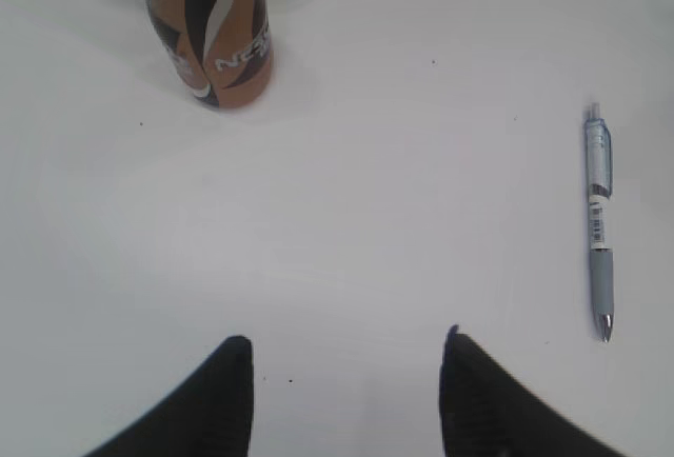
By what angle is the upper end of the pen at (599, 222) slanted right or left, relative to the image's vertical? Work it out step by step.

Ends: upper (596, 103); lower (603, 341)
Result: left by 2 degrees

